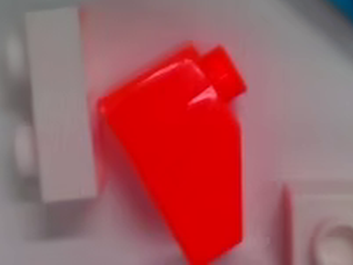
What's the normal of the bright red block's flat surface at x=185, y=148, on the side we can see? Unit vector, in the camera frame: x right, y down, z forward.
x=0.03, y=0.16, z=-0.99
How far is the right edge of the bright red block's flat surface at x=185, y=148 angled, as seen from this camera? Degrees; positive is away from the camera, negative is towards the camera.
2
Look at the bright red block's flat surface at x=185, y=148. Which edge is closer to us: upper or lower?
The upper edge
